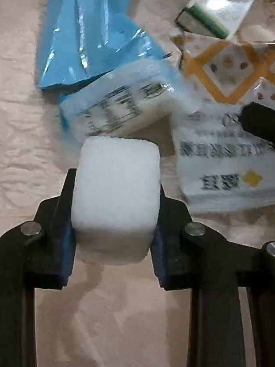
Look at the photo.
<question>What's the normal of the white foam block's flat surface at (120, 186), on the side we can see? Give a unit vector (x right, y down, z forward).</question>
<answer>(0.19, -0.37, -0.91)</answer>
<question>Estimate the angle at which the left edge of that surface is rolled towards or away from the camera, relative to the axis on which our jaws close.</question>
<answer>Towards the camera by 5°.</answer>
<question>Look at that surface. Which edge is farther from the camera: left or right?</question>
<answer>The right edge.</answer>
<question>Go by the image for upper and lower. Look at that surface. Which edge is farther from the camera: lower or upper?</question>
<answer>The upper edge.</answer>
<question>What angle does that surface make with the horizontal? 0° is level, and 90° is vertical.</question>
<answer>15°.</answer>
